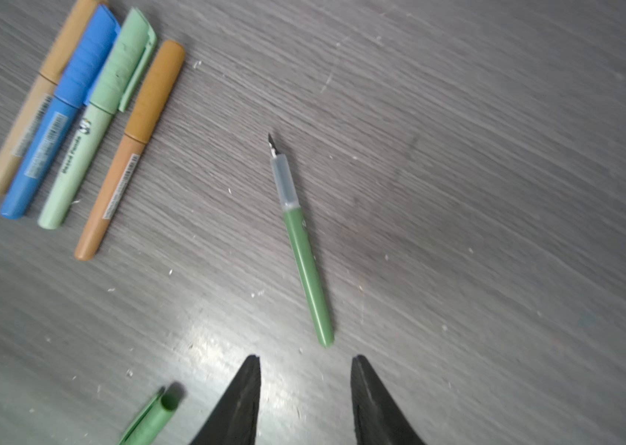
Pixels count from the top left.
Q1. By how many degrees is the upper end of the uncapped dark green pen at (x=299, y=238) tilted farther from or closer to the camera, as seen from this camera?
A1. 5° closer

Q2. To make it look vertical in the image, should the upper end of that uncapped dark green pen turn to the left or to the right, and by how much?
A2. turn it 15° right

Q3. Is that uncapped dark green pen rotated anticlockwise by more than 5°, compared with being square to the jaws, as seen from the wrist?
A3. yes

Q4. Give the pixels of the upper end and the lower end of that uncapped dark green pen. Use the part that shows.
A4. (x=271, y=133) and (x=328, y=346)

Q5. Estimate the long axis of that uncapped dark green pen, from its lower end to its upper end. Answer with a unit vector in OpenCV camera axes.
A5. (-0.27, -0.96, -0.03)

